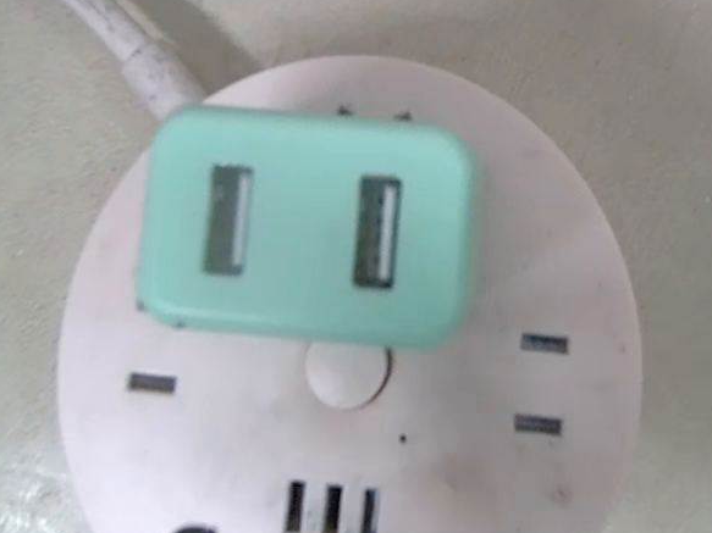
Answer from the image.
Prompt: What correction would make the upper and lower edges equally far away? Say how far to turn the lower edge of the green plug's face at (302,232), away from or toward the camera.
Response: 0°.

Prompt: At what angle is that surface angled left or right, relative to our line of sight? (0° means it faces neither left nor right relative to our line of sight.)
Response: 12° left.

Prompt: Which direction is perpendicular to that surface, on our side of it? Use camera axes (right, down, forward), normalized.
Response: (-0.15, 0.04, -0.99)

